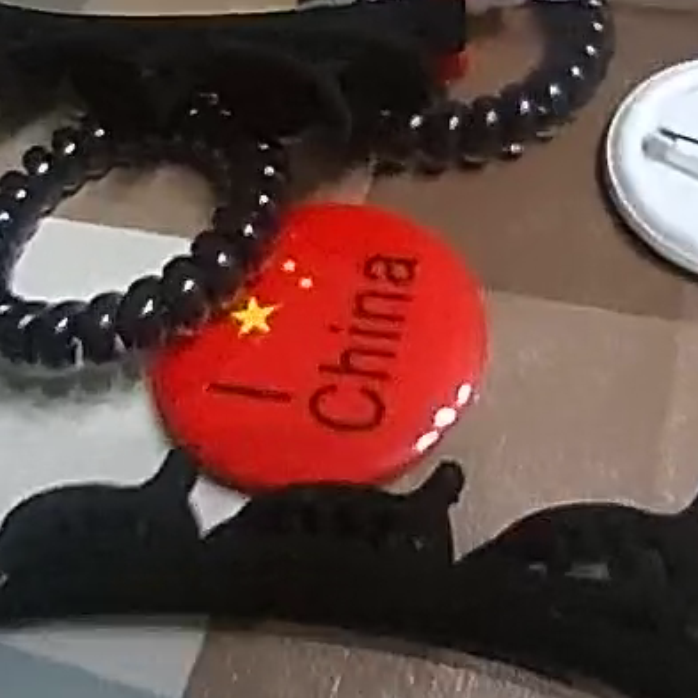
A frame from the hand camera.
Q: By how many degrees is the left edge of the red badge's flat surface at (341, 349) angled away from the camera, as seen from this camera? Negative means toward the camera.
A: 6
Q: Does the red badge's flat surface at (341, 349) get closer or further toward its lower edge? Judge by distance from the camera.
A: closer
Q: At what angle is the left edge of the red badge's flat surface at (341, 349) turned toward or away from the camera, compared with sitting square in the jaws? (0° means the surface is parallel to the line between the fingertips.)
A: 6 degrees away
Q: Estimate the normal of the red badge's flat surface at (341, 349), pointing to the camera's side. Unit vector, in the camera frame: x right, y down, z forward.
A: x=-0.09, y=-0.49, z=-0.87
